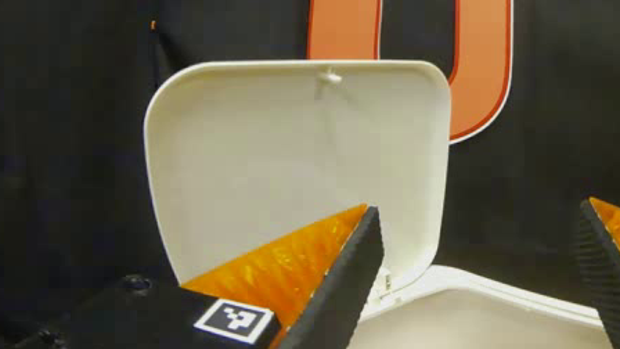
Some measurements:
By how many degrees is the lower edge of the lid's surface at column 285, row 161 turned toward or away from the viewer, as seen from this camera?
24 degrees away.
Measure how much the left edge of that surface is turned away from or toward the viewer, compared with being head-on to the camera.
33 degrees toward.
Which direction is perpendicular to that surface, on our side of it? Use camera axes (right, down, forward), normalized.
x=0.55, y=0.37, z=-0.75
